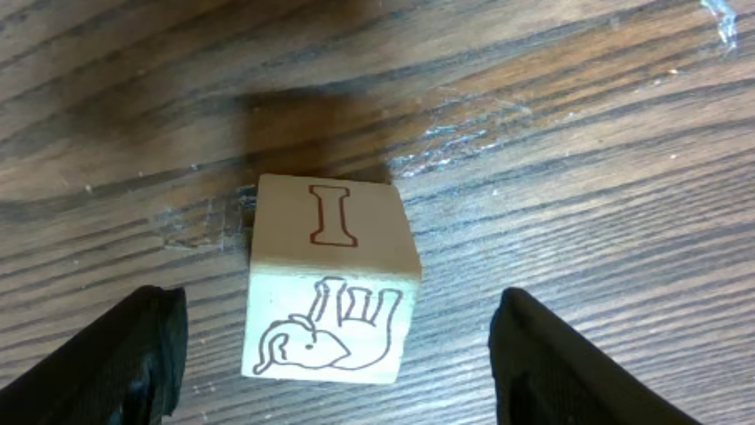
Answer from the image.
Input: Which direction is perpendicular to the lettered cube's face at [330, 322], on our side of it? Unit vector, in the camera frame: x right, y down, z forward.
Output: (0.11, 0.50, -0.86)
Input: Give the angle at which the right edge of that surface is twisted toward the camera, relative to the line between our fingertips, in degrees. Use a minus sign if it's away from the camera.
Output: -1
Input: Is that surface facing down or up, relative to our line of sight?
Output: Down.
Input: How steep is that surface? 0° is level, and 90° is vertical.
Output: 3°.
